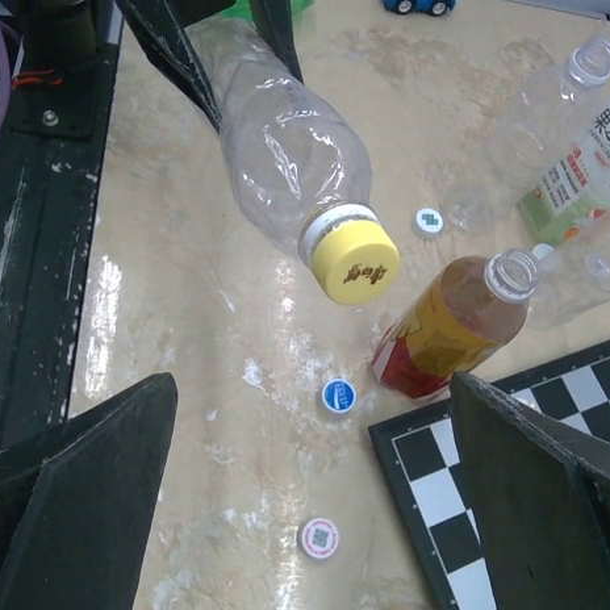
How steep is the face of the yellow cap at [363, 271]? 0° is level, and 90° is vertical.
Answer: 63°
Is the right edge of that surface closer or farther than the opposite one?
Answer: Farther
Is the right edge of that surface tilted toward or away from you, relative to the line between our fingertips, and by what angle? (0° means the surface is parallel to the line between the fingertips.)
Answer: 21° away
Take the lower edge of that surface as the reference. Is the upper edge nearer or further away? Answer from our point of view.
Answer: Nearer
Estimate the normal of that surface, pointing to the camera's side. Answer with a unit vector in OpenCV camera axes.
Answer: x=0.33, y=0.62, z=-0.71
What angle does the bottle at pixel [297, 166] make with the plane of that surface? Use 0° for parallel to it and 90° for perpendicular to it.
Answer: 76°
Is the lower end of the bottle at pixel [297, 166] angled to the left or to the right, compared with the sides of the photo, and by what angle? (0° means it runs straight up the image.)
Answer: 30° right
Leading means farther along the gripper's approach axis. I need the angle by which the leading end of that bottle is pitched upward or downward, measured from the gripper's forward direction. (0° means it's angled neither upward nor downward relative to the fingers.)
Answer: 8° up
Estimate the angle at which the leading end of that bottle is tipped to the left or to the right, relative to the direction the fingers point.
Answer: 23° left
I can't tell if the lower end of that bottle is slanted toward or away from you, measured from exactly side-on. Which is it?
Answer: Toward
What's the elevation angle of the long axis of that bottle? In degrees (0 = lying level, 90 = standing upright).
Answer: 13°
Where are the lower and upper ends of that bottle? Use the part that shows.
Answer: [373, 298] and [208, 14]
